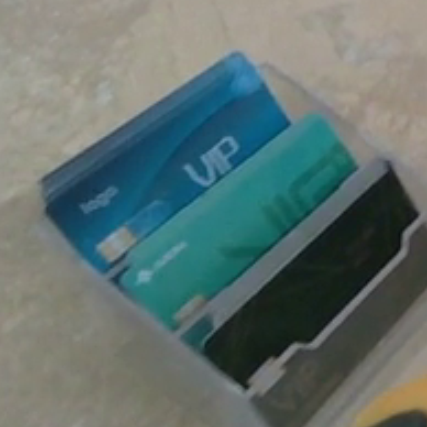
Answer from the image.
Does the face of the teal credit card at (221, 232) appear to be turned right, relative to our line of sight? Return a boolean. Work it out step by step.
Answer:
Normal (right, down, forward): (0.22, -0.23, -0.95)
Result: True
